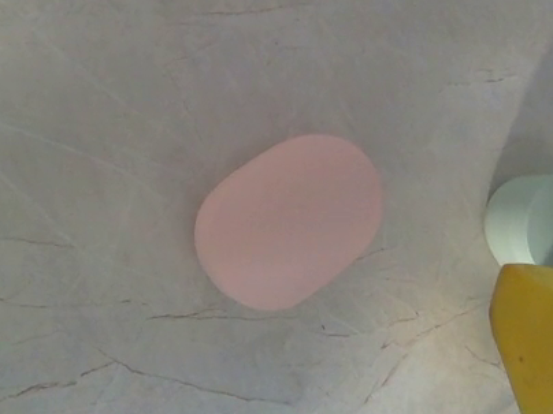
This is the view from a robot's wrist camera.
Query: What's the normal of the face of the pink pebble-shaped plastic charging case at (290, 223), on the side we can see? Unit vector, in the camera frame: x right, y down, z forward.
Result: (0.38, 0.11, -0.92)
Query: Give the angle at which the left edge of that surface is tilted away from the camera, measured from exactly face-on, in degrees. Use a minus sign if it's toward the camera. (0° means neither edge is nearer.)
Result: -24
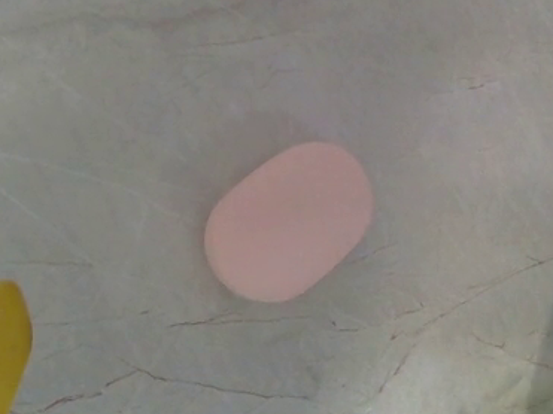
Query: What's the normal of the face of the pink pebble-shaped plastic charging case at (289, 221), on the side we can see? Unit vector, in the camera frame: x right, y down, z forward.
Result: (0.31, -0.01, -0.95)
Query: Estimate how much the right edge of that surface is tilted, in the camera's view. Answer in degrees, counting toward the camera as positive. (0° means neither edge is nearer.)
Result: -19
